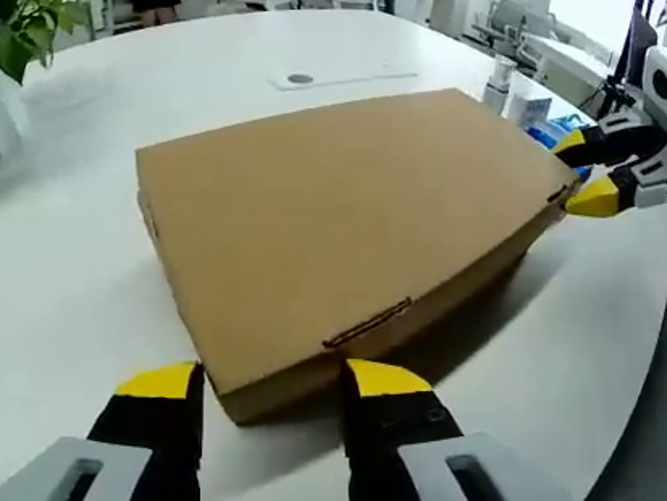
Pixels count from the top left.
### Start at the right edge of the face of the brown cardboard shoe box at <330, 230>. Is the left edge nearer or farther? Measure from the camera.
Nearer

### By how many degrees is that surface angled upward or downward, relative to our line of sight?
42° upward

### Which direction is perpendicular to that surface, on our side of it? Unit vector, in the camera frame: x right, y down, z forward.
(0.14, -0.62, -0.77)

